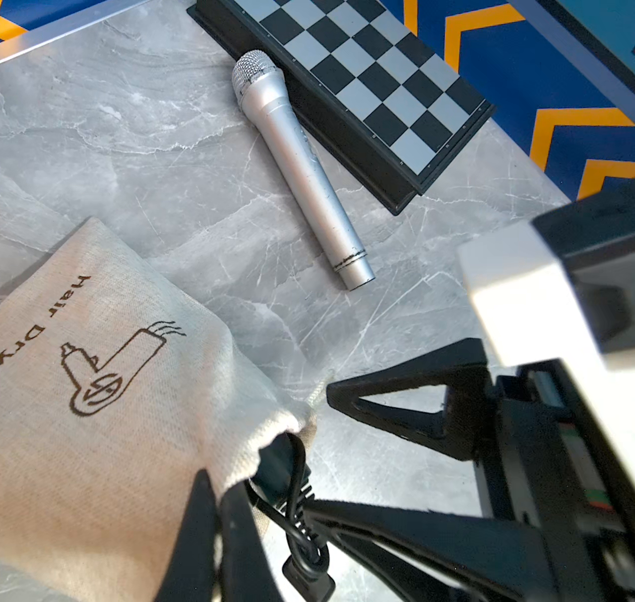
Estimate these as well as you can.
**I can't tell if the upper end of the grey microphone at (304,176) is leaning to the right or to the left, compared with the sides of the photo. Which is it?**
Left.

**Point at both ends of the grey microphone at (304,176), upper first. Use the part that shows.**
(240,57) and (363,284)

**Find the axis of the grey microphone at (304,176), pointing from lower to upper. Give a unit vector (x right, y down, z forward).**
(-0.47, -0.88, -0.02)

